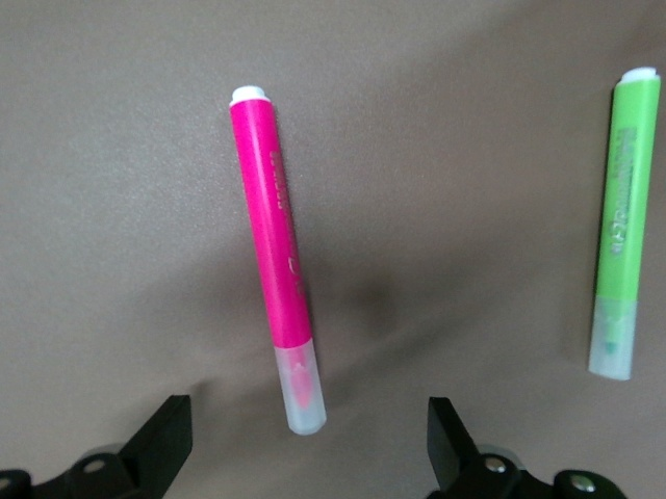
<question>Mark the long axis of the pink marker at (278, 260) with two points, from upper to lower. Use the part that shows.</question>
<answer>(246, 86) and (310, 434)</answer>
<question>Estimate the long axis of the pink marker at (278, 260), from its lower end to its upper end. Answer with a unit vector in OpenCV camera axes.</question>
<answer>x=-0.15, y=-0.98, z=-0.15</answer>
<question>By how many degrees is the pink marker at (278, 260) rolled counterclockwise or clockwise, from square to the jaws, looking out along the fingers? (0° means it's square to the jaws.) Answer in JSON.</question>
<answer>{"direction": "counterclockwise", "degrees": 8}</answer>
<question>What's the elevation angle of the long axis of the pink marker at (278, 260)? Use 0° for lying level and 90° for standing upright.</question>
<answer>2°.</answer>
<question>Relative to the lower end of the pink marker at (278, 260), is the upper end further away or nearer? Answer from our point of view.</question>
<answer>Nearer.</answer>
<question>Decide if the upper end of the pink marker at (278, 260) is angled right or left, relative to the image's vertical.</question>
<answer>Left.</answer>
